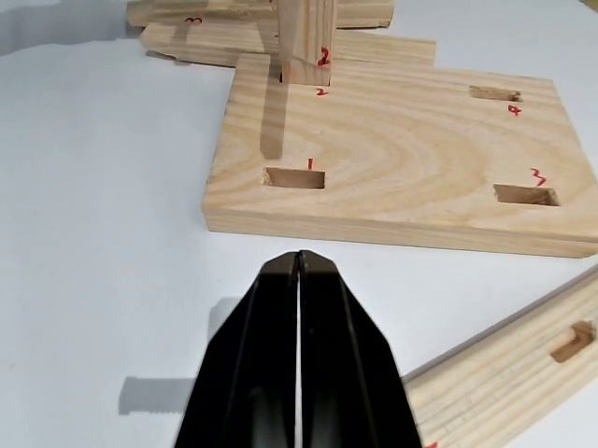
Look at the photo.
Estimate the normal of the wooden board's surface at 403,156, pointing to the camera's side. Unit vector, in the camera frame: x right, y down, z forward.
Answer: (0.02, -0.47, -0.88)
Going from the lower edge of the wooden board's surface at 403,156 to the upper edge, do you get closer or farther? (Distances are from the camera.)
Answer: farther
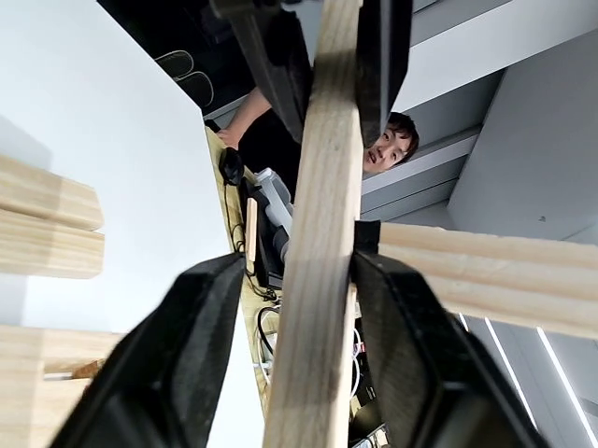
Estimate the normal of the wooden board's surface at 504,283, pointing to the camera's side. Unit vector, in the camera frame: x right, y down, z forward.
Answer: (-0.01, -0.33, -0.94)
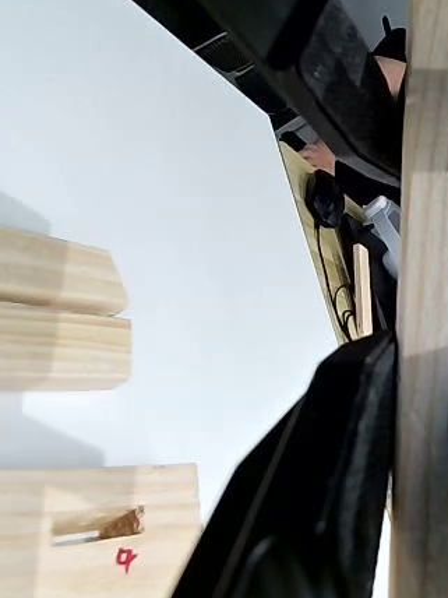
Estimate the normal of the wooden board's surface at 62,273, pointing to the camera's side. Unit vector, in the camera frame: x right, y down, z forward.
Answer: (0.71, -0.40, -0.58)
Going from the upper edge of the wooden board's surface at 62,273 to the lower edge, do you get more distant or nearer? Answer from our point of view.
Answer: nearer
